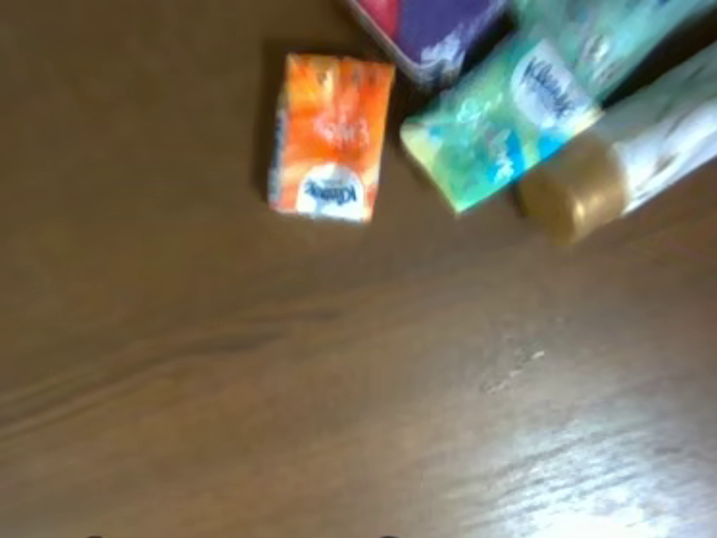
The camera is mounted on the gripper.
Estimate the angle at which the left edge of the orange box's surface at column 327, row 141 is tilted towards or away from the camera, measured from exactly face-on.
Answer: 0 degrees
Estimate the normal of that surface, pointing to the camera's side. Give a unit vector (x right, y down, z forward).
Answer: x=0.05, y=0.11, z=-0.99
